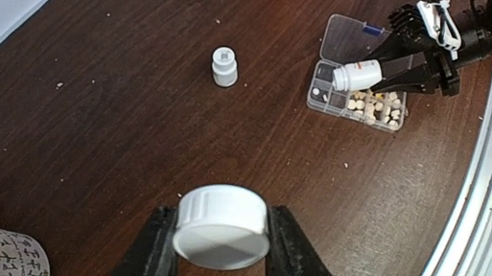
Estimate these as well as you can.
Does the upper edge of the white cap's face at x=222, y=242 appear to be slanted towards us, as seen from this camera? Yes.
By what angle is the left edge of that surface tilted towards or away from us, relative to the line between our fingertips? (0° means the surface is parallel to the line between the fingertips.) Away from us by 4 deg.
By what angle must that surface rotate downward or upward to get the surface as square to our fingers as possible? Turn it upward by 1 deg.
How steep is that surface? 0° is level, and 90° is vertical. 59 deg.
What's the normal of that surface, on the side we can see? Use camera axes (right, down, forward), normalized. [0.00, 0.64, -0.77]
